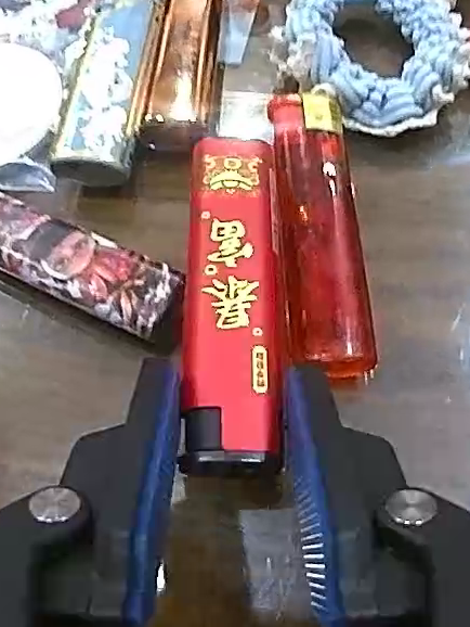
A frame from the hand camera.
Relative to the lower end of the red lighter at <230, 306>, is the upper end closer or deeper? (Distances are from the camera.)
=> deeper
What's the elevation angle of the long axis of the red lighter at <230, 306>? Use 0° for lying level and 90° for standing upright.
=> 2°
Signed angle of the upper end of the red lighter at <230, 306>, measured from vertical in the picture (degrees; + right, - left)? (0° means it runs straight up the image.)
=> 1
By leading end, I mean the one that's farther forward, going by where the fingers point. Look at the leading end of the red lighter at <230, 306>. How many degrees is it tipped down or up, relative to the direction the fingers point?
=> 40° up
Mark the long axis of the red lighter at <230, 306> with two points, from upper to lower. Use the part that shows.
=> <232, 138> and <228, 475>
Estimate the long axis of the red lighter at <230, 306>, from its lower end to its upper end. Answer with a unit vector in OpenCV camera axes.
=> [0.01, -0.90, 0.43]
